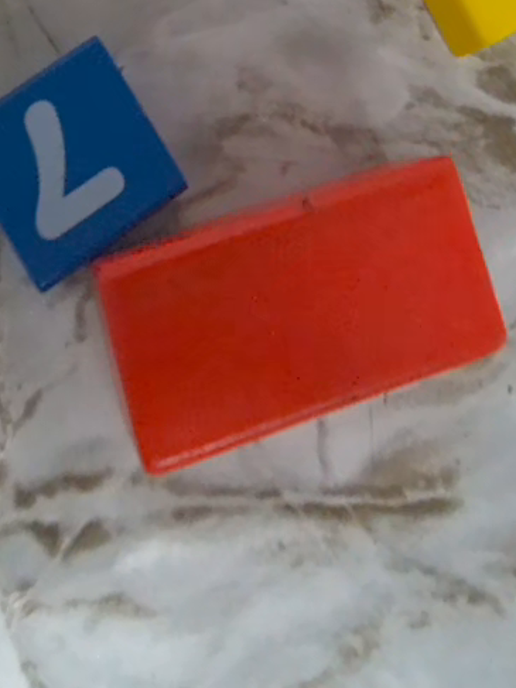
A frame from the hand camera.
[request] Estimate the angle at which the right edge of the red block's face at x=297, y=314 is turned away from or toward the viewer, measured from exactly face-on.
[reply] 15° away.
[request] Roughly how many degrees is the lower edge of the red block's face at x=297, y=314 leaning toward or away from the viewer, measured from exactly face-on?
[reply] 8° away.
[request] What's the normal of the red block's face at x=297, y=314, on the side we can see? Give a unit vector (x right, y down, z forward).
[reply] (0.22, 0.16, -0.96)
